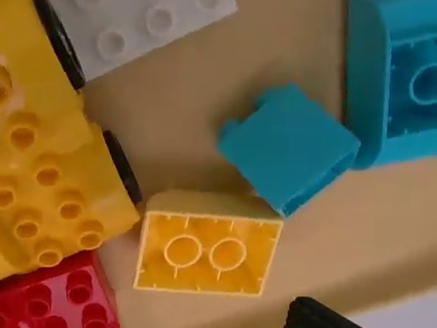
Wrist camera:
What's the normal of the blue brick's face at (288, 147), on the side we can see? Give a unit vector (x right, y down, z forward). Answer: [-0.22, -0.20, -0.95]
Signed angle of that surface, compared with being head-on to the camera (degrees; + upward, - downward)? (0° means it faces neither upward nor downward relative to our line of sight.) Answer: 14
